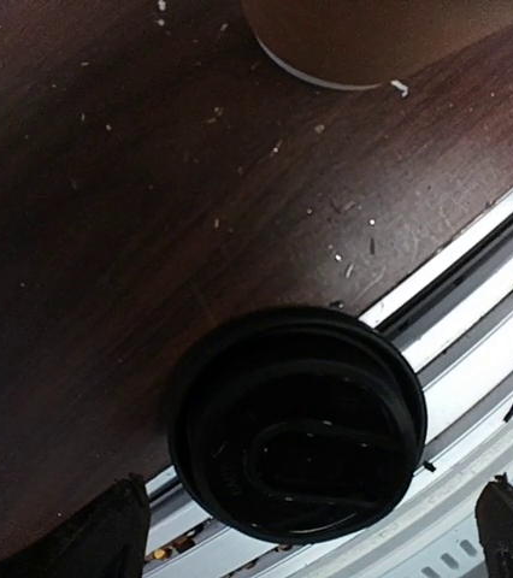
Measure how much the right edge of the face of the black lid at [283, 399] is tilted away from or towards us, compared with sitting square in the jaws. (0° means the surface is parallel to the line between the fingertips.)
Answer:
6° away from us
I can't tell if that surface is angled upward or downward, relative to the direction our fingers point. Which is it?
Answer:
upward
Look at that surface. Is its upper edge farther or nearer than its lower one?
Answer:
nearer
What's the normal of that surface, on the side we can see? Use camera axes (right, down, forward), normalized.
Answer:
[-0.05, 0.14, -0.99]
